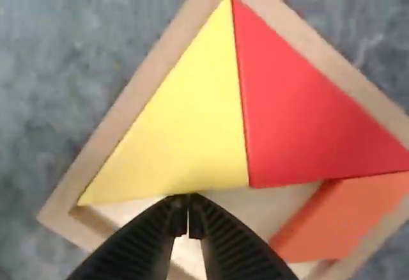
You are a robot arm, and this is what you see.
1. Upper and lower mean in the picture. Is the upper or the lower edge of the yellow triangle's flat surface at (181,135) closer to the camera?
The upper edge
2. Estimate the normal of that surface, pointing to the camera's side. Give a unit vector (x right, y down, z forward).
(0.01, 0.20, -0.98)
